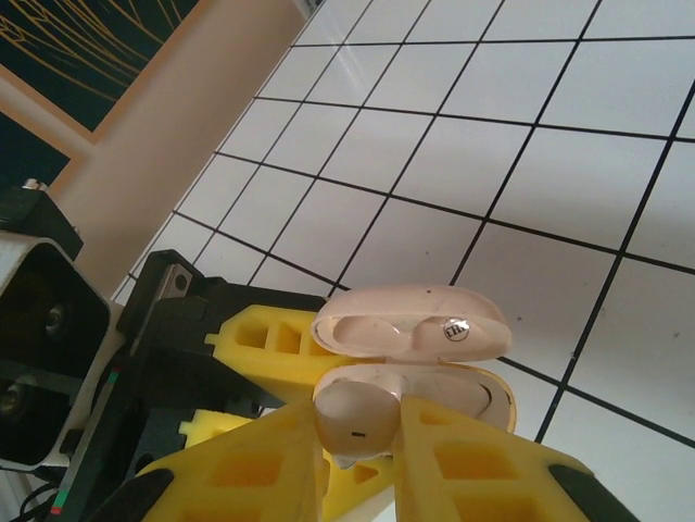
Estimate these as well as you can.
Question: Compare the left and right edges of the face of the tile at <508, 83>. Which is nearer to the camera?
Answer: right

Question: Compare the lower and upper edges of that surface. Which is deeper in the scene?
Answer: upper

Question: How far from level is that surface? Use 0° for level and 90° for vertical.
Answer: 0 deg

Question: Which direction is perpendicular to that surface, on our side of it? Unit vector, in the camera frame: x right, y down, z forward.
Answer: [-0.45, -0.46, -0.76]

